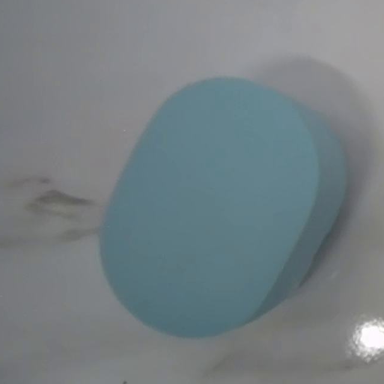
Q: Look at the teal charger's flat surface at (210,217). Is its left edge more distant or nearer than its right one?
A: more distant
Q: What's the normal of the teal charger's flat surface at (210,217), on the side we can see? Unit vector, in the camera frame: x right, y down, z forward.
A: [-0.60, -0.02, -0.80]
